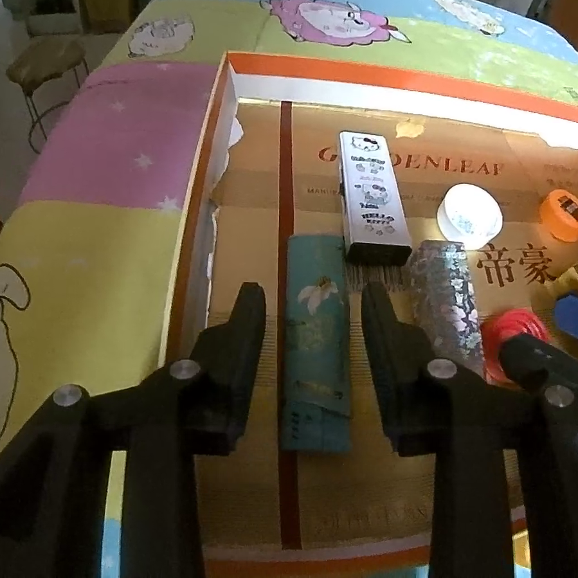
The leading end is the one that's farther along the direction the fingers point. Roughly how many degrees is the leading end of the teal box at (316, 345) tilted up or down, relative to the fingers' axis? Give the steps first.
Ends: upper (316, 235); lower (316, 453)
Axis, lower to upper (right, down, forward): (0.03, -0.92, 0.39)
Fingers: (0.05, -0.49, 0.87)
Result: 38° up

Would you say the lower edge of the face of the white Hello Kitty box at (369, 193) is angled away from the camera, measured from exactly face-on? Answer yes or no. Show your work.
Normal (right, down, forward): (0.08, -0.55, -0.83)
Result: no

